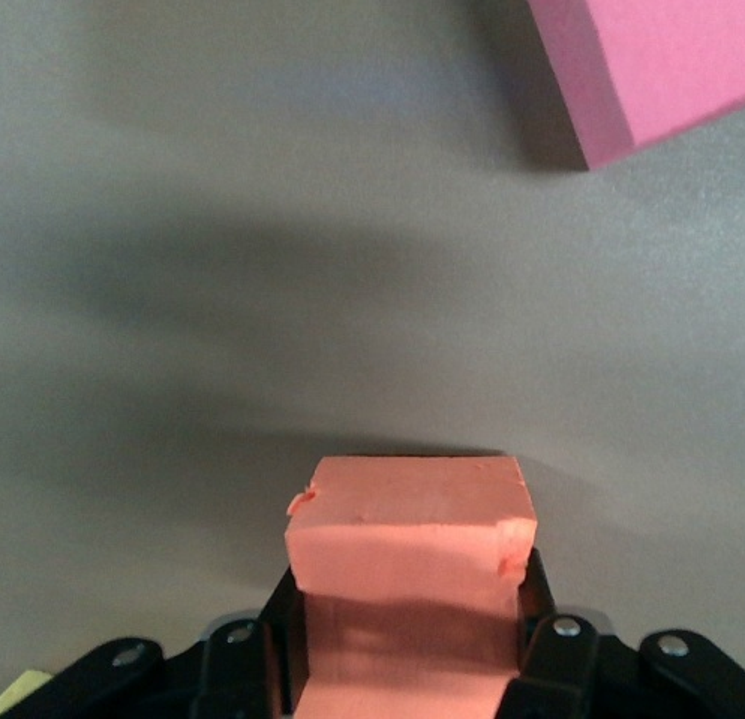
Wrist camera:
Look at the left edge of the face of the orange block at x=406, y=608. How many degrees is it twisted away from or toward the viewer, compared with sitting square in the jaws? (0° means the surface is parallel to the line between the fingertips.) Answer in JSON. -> {"direction": "none", "degrees": 0}
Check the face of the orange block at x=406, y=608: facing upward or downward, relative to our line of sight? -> down
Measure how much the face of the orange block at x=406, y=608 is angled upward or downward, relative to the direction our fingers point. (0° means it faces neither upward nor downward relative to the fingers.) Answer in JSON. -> {"direction": "down", "degrees": 3}
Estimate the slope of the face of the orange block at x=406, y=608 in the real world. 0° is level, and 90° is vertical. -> 5°
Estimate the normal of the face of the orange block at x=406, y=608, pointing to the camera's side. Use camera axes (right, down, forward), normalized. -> (-0.13, 0.17, -0.98)
